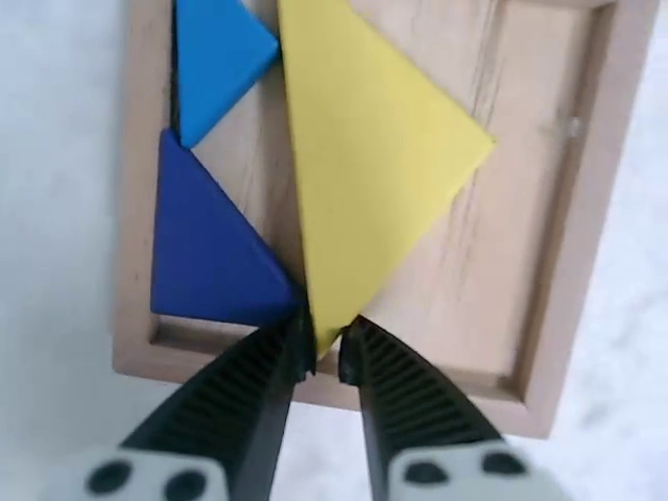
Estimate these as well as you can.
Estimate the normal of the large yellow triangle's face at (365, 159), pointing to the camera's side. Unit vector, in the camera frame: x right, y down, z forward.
[-0.06, 0.17, -0.98]
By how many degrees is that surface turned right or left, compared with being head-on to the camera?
0 degrees.
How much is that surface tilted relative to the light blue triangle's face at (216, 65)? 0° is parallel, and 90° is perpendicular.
3 degrees.
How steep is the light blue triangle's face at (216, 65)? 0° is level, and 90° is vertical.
4 degrees.
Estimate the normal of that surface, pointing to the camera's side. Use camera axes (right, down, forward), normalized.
[-0.05, 0.22, -0.97]
